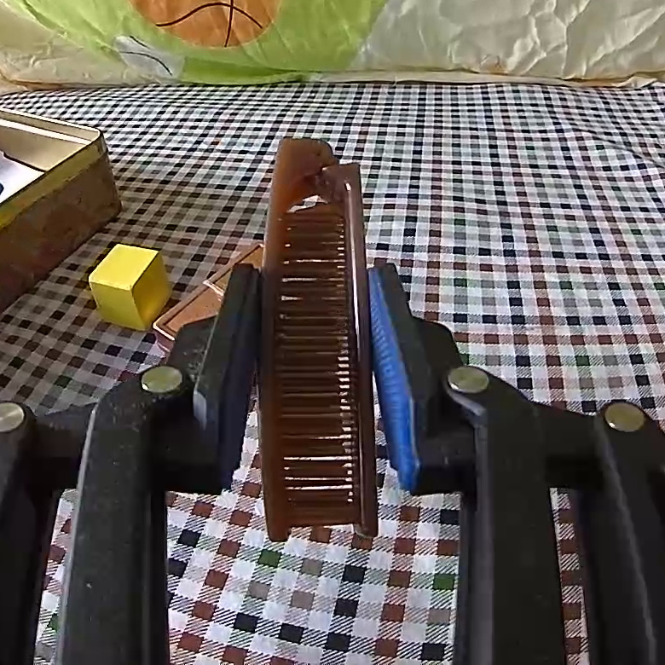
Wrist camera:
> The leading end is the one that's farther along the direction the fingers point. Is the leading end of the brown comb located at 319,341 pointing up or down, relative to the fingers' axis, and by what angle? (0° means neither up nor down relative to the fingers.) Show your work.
Ends: upper 313,138; lower 324,540
Axis, lower to upper (right, down, forward): [-0.04, -0.96, 0.28]
Fingers: [-0.04, -0.58, 0.81]
Result: up by 38 deg
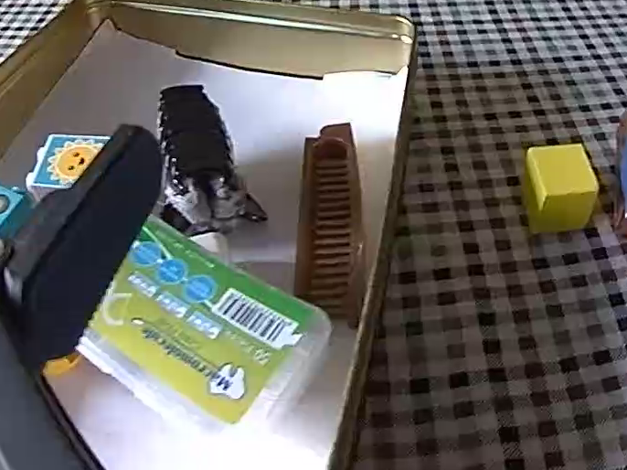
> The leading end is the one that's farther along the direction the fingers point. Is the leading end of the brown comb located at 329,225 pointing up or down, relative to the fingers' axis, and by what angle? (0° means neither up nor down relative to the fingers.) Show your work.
Ends: upper 329,123; lower 331,326
Axis, lower to upper (right, down, forward): [0.02, -0.81, 0.58]
Fingers: [0.11, -0.67, 0.73]
Result: up by 12 deg
